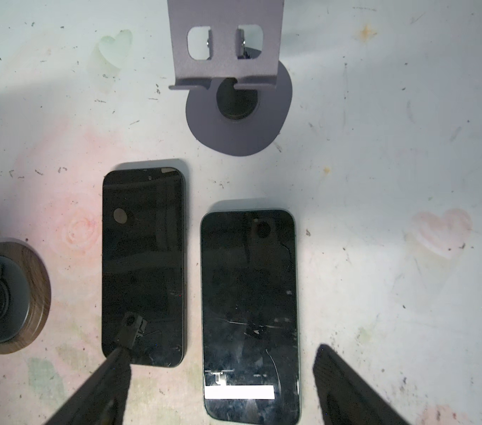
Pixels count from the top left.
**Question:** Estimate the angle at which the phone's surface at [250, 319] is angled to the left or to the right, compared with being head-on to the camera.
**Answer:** 4° to the left

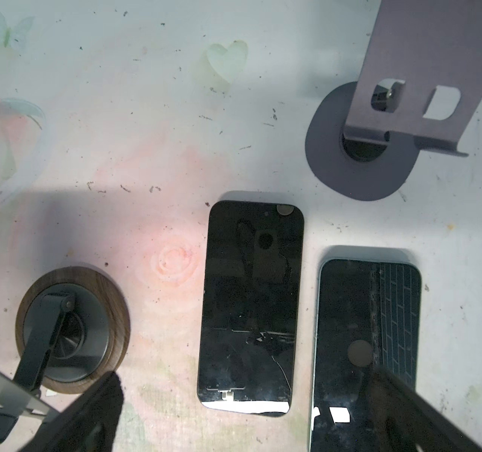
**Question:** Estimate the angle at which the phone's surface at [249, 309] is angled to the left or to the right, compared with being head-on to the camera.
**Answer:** 2° to the left

